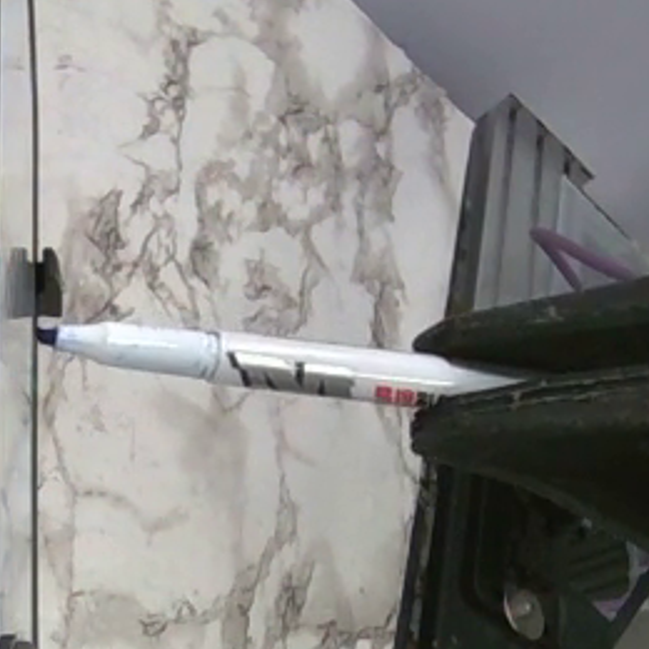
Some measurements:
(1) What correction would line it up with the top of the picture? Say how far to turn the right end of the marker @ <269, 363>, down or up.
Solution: Turn it up by 7 degrees.
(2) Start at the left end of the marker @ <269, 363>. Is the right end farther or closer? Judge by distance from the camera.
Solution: Farther.
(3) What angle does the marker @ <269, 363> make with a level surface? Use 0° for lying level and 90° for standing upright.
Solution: 24 degrees.
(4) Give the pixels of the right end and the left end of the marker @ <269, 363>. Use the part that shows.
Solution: <518, 392> and <38, 336>
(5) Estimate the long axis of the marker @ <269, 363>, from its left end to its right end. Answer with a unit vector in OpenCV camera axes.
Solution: x=0.93, y=0.13, z=0.34
